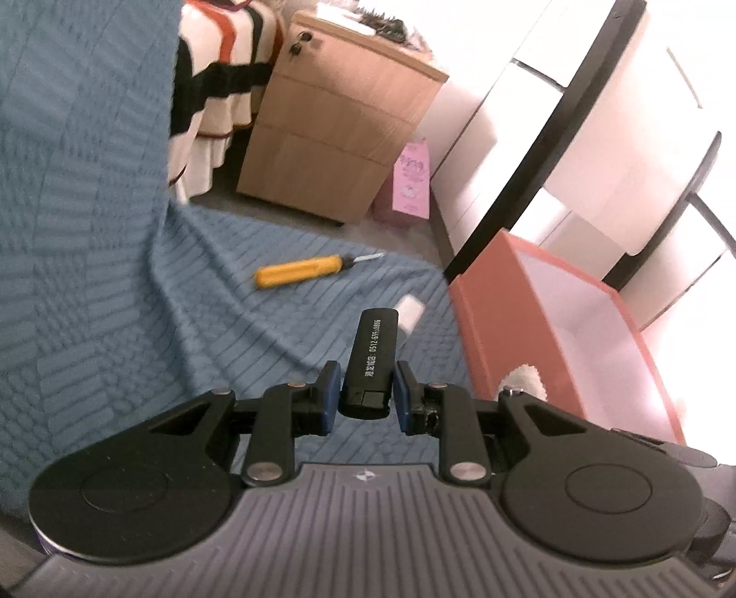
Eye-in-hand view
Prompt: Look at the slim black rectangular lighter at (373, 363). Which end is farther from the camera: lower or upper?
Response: The upper end.

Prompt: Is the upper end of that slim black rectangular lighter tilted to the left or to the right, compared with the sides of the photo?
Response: To the right.

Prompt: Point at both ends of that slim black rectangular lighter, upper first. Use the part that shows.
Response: (385, 307) and (362, 420)

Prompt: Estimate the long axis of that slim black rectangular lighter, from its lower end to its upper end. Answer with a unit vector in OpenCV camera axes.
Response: [0.15, -0.55, 0.82]

